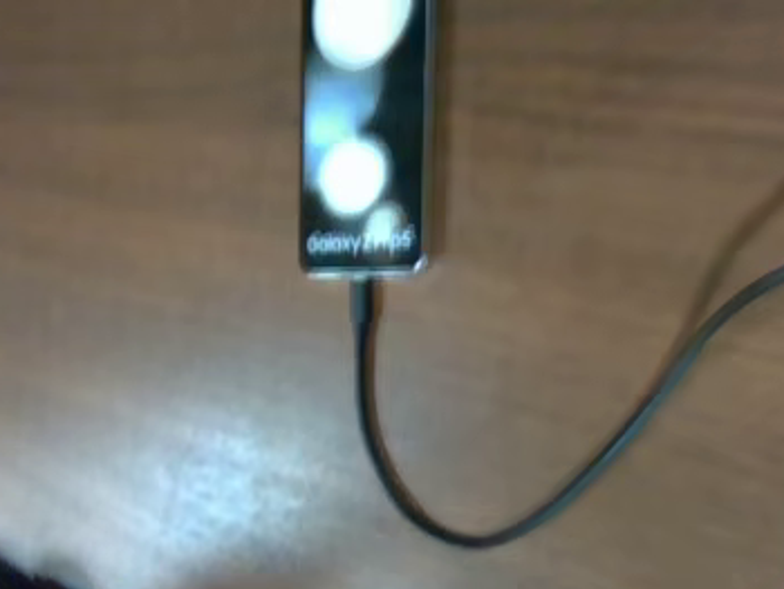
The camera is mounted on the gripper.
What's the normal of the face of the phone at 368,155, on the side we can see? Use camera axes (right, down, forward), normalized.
[-0.59, -0.06, -0.81]
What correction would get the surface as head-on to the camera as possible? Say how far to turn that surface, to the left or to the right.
turn it 38 degrees right
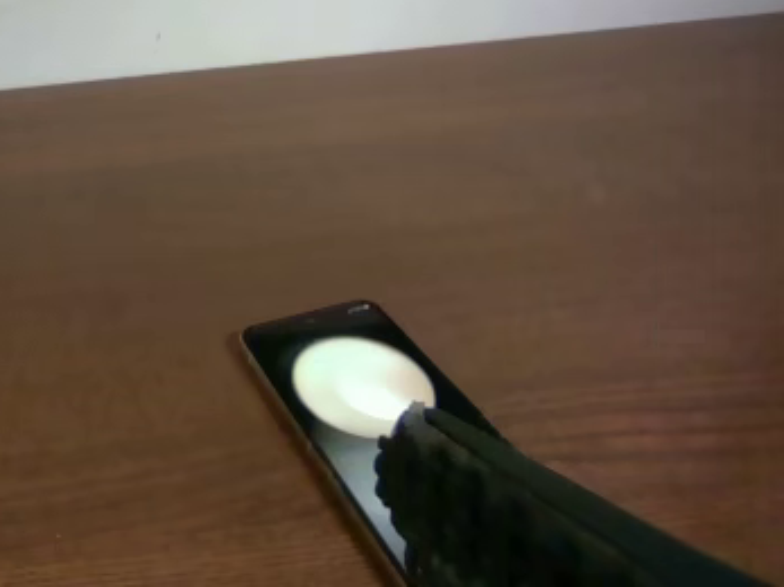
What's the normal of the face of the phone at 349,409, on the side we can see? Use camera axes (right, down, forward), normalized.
[0.16, -0.76, -0.63]
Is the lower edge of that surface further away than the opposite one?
nope
